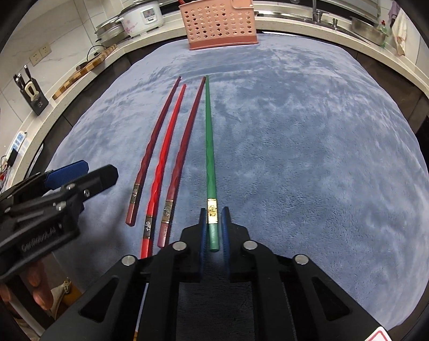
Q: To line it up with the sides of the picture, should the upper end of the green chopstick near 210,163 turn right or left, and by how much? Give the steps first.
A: Ends: upper 206,75; lower 215,251
Result: Turn it right by 3 degrees
